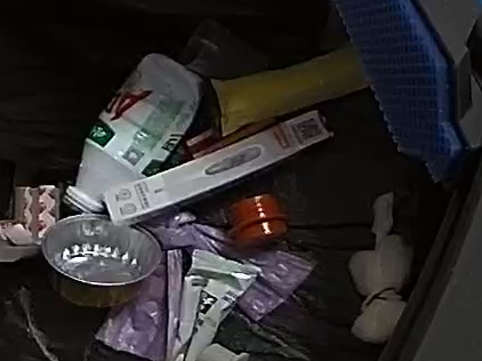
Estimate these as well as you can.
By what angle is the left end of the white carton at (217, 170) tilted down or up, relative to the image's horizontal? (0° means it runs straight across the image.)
22° down.
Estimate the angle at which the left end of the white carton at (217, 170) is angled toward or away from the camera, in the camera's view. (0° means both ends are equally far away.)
0°.
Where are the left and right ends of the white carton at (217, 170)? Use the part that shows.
(107, 211) and (324, 121)
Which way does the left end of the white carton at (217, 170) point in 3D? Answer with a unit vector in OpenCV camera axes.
x=-0.92, y=0.40, z=-0.02
